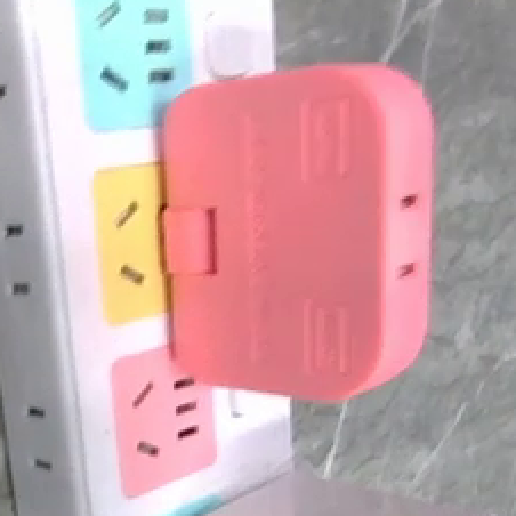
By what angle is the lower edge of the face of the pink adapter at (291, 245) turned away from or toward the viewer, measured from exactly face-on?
8° away from the viewer.
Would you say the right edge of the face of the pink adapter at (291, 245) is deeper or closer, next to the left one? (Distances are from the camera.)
Closer.
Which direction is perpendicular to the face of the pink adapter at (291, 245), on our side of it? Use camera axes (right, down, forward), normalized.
[-0.59, 0.13, -0.80]
